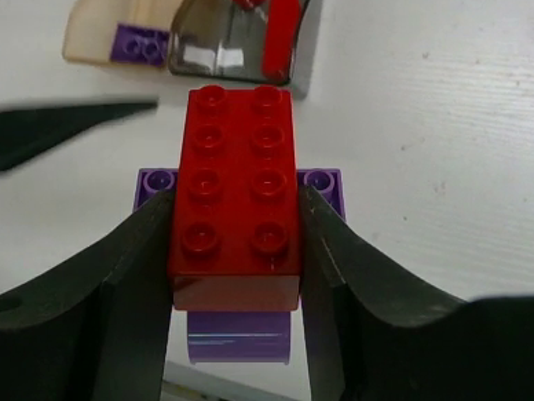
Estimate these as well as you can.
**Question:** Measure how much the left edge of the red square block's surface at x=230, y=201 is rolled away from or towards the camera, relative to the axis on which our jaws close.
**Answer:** towards the camera by 2°

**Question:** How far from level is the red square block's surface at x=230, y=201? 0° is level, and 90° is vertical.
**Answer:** 38°

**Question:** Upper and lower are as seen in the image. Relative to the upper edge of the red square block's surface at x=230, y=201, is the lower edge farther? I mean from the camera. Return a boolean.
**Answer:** false

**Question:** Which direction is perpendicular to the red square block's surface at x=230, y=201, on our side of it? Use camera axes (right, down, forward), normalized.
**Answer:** x=0.03, y=-0.57, z=-0.82

